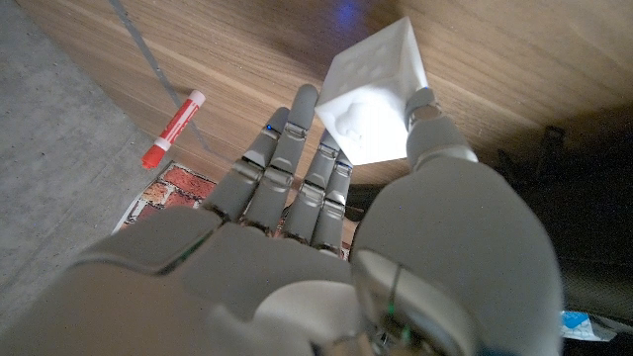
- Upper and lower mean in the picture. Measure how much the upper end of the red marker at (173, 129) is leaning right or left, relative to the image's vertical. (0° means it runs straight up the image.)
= 37° right
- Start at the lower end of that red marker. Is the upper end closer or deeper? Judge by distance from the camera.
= Deeper
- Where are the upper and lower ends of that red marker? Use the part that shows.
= (200, 93) and (145, 168)
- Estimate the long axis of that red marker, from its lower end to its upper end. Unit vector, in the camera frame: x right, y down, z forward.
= (0.35, -0.84, 0.42)
